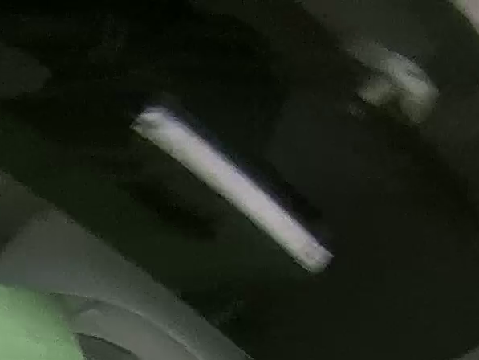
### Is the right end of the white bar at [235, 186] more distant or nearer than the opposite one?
More distant.

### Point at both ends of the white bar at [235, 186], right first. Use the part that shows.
[323, 268] and [141, 112]

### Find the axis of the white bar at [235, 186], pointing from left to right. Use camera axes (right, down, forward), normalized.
[0.72, 0.66, 0.19]

